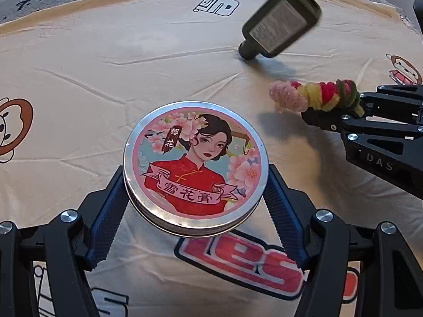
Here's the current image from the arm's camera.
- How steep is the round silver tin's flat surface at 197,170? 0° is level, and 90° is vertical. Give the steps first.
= Normal (right, down, forward): (0.14, -0.48, -0.87)
Up: (0.09, -0.48, -0.87)
Result: 3°.
